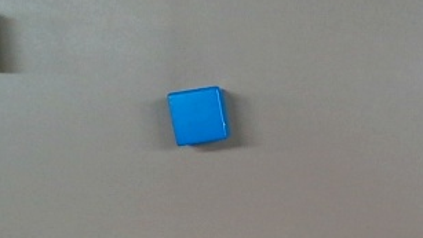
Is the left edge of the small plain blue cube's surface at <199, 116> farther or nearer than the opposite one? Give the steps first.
Normal (right, down, forward): (-0.12, 0.04, -0.99)
Result: Farther.
